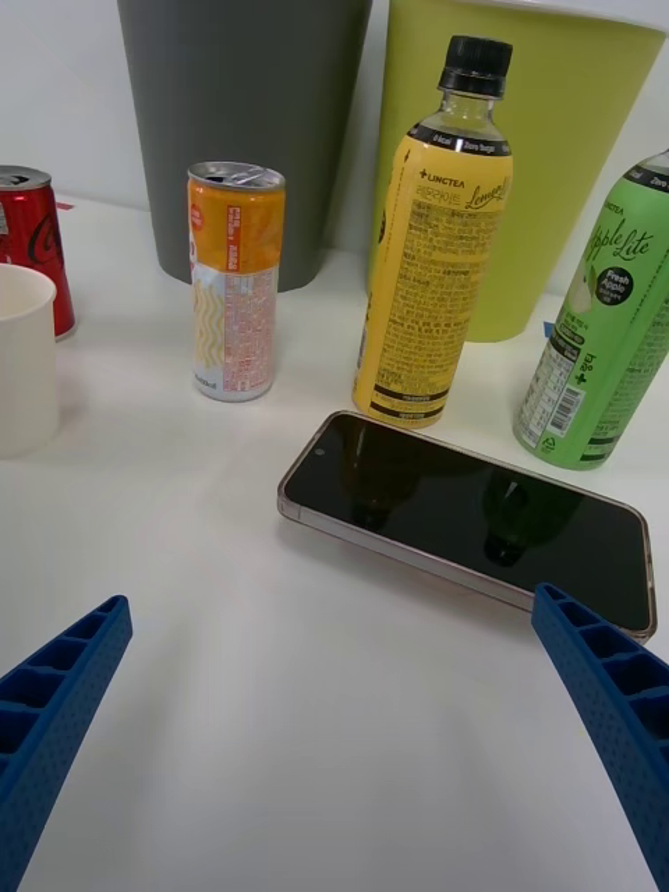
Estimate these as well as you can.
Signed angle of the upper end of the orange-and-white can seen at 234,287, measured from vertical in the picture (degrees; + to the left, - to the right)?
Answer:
0
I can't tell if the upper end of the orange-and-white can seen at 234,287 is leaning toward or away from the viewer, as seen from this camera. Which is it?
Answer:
toward
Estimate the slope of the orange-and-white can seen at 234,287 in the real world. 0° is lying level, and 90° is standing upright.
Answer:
88°
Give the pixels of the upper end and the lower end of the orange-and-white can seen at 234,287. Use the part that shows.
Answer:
234,162 and 235,400
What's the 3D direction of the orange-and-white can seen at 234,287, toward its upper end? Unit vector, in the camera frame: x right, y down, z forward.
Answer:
[0.11, -0.78, -0.61]
